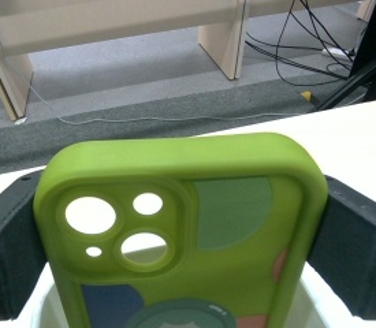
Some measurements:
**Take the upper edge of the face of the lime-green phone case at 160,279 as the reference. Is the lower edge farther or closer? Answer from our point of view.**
farther

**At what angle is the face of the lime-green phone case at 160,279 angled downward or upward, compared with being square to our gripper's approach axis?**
downward by 6 degrees

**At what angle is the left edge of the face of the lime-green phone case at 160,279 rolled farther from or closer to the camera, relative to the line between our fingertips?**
closer to the camera by 3 degrees

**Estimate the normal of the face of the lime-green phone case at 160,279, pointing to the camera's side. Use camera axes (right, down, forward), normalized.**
[0.18, 0.39, -0.90]

